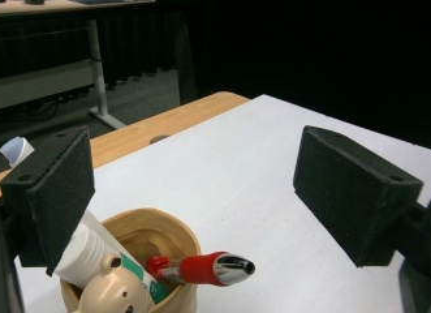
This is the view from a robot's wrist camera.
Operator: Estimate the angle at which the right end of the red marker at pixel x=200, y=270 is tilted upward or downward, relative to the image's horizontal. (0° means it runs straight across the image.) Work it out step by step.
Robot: Ends: right x=254, y=268; left x=147, y=271
Result: 2° up
